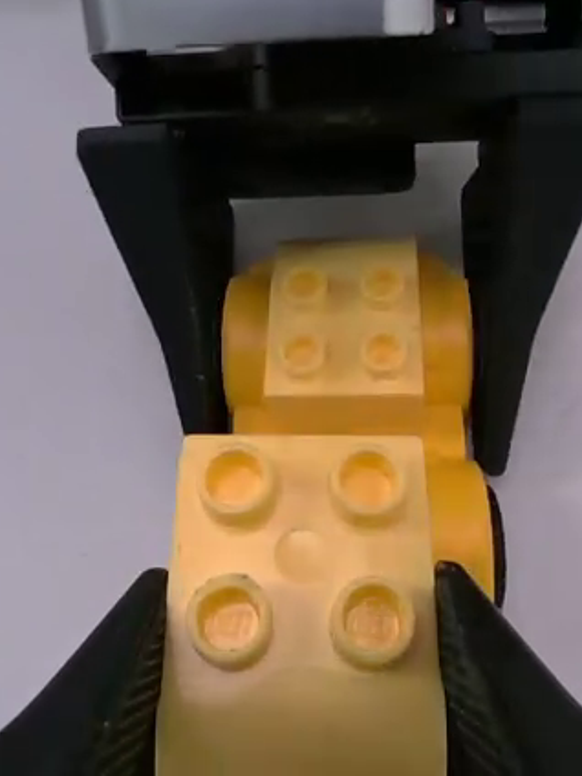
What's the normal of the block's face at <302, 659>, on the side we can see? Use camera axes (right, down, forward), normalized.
[-0.03, -0.46, -0.89]
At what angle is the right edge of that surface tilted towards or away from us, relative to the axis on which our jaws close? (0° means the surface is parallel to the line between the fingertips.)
0 deg
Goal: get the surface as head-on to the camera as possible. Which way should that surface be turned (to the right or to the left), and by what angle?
turn it to the right by 1 deg
